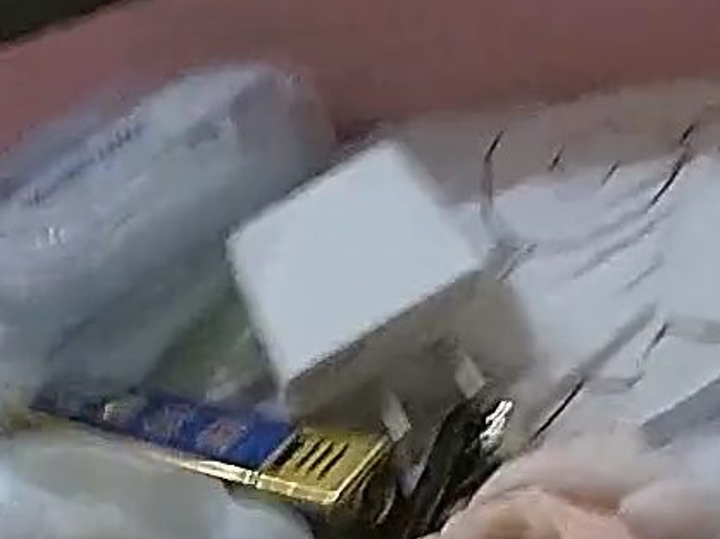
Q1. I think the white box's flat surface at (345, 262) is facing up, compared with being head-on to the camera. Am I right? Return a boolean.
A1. true

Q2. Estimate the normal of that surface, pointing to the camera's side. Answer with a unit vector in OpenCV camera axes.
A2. [-0.36, -0.75, -0.56]

